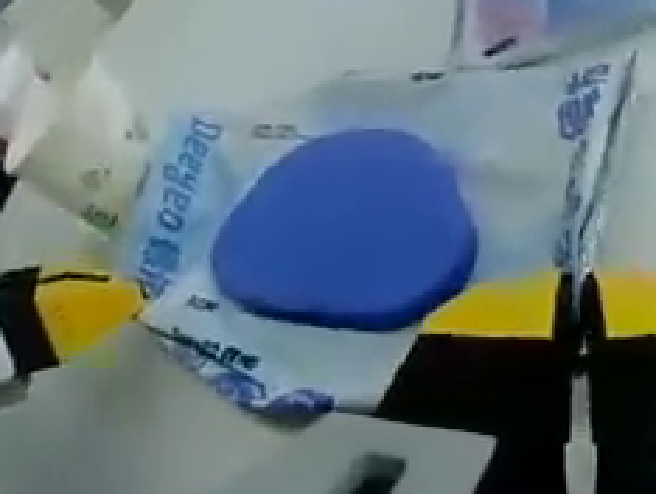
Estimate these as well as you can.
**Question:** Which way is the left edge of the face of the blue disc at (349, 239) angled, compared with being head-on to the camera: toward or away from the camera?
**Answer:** Away.

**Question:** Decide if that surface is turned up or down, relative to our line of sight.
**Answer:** Up.

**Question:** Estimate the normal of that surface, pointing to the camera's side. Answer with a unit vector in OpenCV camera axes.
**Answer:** [-0.63, -0.39, -0.67]

